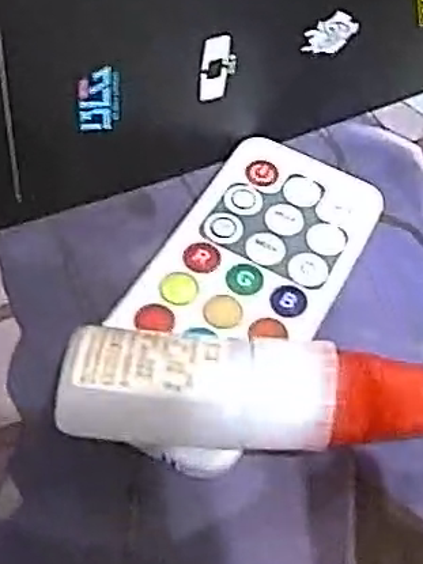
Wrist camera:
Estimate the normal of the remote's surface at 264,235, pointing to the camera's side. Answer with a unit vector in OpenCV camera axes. x=0.09, y=-0.54, z=-0.84
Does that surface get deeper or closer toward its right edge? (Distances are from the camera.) deeper
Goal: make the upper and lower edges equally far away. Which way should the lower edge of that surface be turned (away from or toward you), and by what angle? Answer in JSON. {"turn": "away", "degrees": 36}
